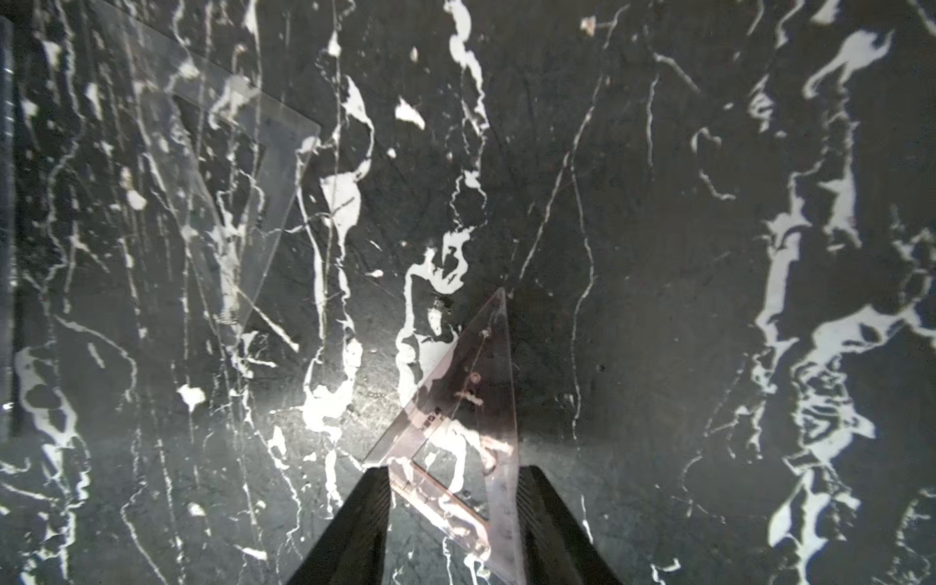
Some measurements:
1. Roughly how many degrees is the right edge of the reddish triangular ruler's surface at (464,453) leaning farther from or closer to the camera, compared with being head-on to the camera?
5 degrees closer to the camera
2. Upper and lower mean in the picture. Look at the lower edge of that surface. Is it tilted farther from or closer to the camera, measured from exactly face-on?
farther from the camera
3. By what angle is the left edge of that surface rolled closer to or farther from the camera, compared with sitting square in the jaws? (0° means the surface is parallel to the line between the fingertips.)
5 degrees farther from the camera
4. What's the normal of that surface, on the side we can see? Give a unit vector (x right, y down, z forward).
x=-0.05, y=0.17, z=-0.98
